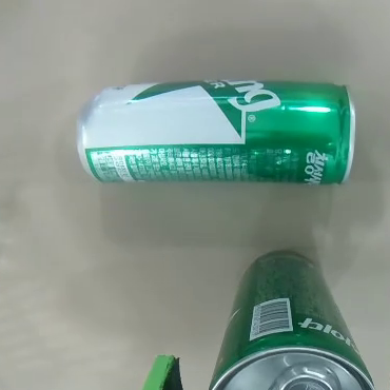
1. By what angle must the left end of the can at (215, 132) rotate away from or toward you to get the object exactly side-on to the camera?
Turn it 12 deg toward me.
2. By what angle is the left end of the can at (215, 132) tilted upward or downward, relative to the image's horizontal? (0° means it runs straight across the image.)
0 deg.
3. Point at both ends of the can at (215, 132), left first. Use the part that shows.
(77, 138) and (354, 137)
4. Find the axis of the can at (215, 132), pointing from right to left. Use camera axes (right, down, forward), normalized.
[-0.97, -0.02, 0.23]
